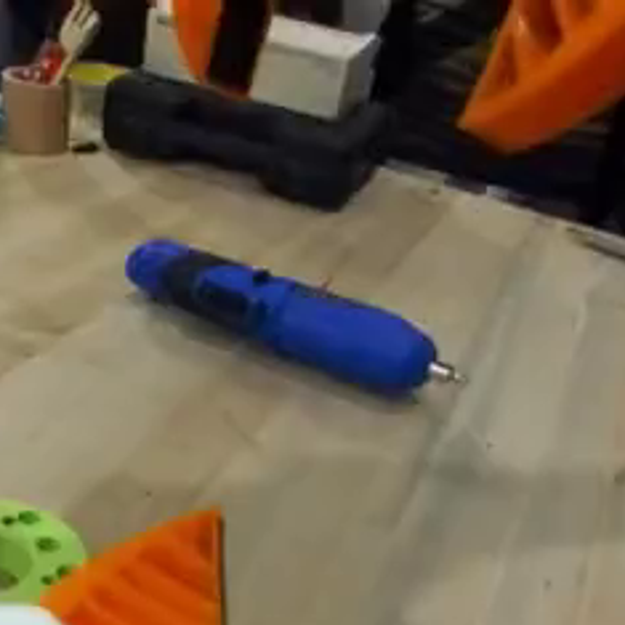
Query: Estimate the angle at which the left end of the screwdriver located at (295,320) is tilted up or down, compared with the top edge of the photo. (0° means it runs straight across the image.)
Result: 20° up
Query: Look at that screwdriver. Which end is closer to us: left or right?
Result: right
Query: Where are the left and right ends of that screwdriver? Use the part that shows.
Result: (128,258) and (462,382)
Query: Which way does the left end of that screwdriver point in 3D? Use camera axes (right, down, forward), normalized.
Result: x=-0.88, y=-0.32, z=0.35
